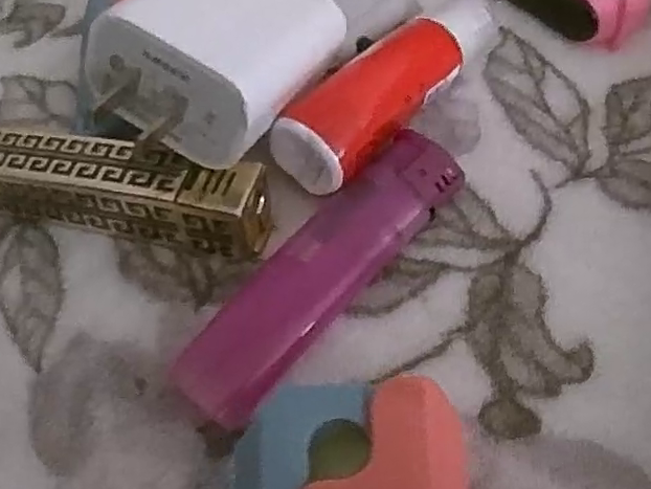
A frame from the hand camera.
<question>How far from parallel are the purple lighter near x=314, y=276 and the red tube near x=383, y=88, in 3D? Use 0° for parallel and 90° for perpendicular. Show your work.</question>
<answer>Ends: upper x=442, y=148; lower x=191, y=409
Axis, lower to upper (right, down, forward): x=0.66, y=-0.68, z=0.32
Other ends: right x=487, y=9; left x=283, y=172
Other axis, left to right: x=0.64, y=-0.65, z=0.42
Result: 6°</answer>
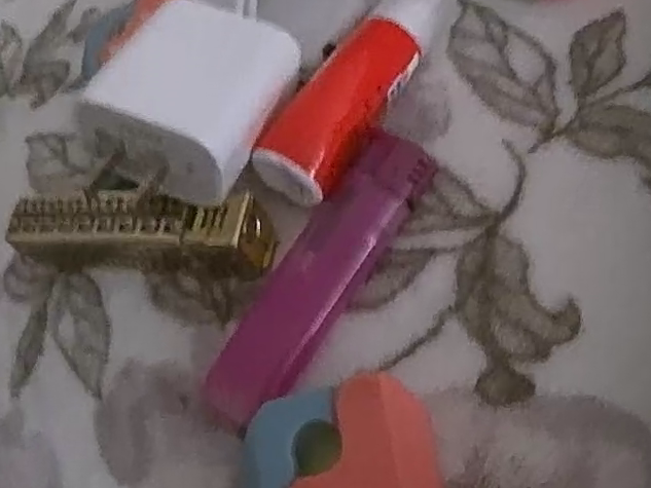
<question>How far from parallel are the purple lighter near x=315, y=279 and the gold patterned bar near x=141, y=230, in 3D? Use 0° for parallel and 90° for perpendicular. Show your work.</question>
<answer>Ends: upper x=412, y=142; lower x=220, y=420
Axis, lower to upper (right, down, forward): x=0.56, y=-0.81, z=0.17
Other ends: right x=278, y=233; left x=6, y=231
Other axis, left to right: x=0.94, y=0.05, z=-0.34
Result: 65°</answer>
